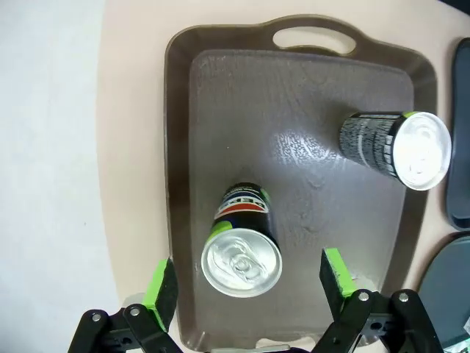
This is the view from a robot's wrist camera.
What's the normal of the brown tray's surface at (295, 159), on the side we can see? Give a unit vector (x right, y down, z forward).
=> [-0.04, 0.23, -0.97]
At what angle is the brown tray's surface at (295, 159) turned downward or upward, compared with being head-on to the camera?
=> 10° down.
